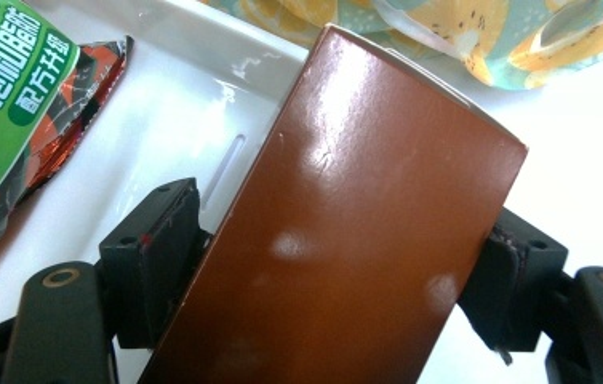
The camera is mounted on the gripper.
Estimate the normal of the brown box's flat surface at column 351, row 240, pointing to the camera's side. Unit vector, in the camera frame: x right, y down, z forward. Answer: (0.16, 0.10, -0.98)
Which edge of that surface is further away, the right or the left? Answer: The right edge
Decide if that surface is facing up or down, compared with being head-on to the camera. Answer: Down
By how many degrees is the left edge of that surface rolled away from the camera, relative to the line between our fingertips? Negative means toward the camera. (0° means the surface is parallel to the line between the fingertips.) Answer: -6
